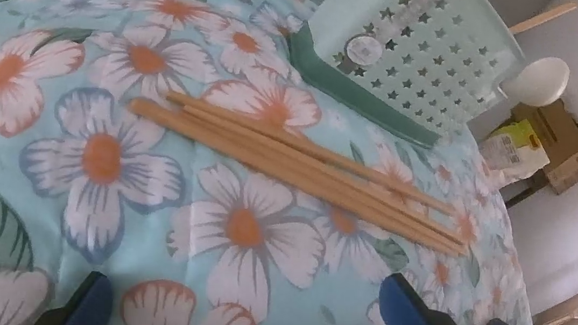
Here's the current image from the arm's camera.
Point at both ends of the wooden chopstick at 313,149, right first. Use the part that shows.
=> 453,214 and 167,92
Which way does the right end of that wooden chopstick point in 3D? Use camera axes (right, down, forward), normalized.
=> x=0.83, y=0.31, z=0.47
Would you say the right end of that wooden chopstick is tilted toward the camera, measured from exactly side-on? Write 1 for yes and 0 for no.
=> 0
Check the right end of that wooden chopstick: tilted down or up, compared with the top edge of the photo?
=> down
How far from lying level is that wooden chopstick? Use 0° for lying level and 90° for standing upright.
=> 1°
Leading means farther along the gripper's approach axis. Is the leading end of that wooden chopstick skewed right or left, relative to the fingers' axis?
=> right
